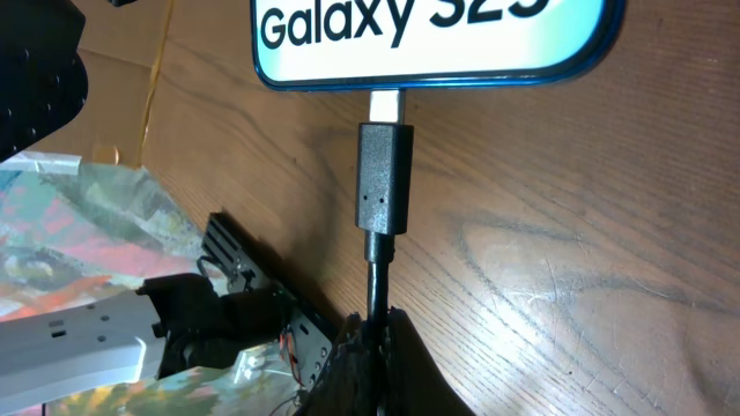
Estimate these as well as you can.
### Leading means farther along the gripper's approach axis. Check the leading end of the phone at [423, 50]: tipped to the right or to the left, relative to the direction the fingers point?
to the left

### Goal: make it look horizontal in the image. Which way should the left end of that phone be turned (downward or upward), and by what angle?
0°

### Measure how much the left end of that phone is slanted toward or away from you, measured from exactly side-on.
away from me by 26°

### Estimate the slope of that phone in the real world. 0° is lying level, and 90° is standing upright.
12°

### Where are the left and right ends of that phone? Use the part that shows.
[252, 49] and [614, 52]

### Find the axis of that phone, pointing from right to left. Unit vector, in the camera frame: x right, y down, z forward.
[-0.87, -0.20, 0.45]

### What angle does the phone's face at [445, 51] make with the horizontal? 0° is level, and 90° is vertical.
15°

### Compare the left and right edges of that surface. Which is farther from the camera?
the left edge

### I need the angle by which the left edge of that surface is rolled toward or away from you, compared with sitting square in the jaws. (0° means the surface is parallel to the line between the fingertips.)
away from me by 28°

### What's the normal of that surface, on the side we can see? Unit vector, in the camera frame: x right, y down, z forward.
[-0.47, 0.18, -0.86]

